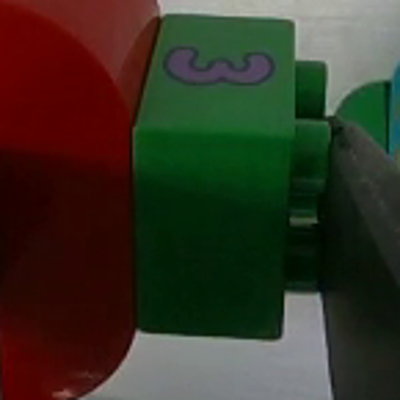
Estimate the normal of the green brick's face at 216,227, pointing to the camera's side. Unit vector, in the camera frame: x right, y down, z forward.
(-0.11, 0.56, -0.82)
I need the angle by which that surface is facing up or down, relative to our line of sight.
36° down
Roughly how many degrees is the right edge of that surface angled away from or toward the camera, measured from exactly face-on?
7° toward
